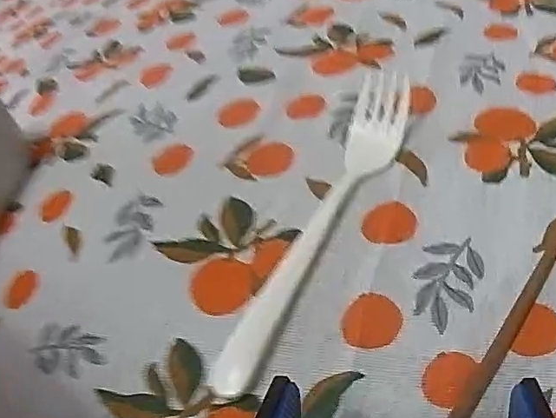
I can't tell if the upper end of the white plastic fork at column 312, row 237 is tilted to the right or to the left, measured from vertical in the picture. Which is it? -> Right
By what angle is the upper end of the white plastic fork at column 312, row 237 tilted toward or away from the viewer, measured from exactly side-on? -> Away by 32°
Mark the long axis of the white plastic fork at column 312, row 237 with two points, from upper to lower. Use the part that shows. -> column 413, row 81 and column 219, row 397
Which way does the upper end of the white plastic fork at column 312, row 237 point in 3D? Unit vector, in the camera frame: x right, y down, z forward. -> [0.50, -0.72, 0.48]
